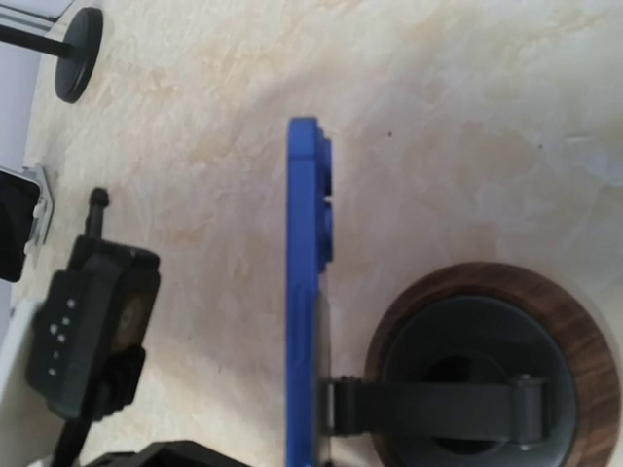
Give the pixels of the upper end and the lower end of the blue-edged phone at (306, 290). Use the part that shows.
(308, 118) and (304, 466)
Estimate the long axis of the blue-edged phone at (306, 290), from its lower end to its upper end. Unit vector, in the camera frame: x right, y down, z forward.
x=0.01, y=-0.98, z=0.21
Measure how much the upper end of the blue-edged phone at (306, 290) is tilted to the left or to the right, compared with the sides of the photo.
Right by 1 degree.
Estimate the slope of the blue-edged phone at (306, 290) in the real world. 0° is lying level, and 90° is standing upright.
3 degrees.
